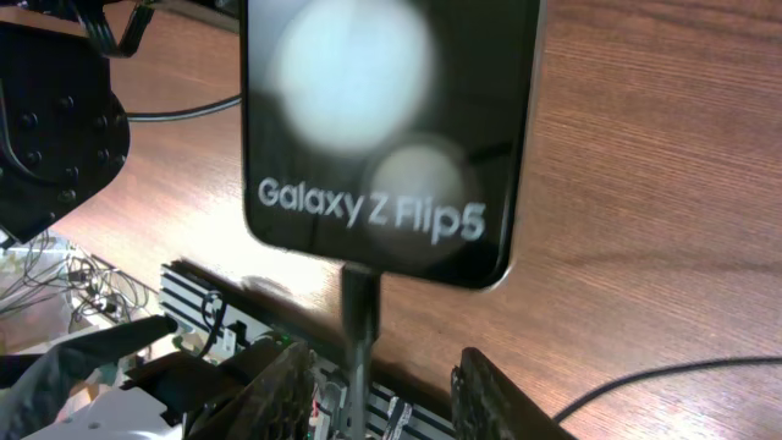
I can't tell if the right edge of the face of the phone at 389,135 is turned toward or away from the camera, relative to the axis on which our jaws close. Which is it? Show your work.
Normal (right, down, forward): [-0.36, 0.17, -0.92]
Line between the fingertips: [1.00, 0.01, 0.00]
Result: toward the camera

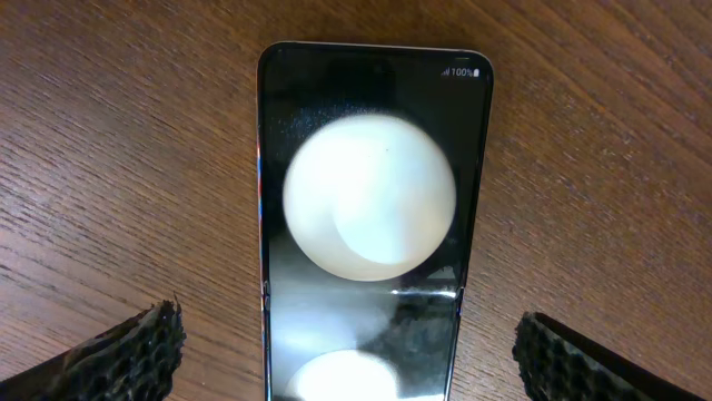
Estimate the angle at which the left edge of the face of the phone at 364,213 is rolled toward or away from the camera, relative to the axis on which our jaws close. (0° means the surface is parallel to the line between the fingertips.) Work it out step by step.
Normal (right, down, forward): [0.03, 0.28, -0.96]
Line between the fingertips: [1.00, 0.01, 0.00]
Result: 2 degrees toward the camera

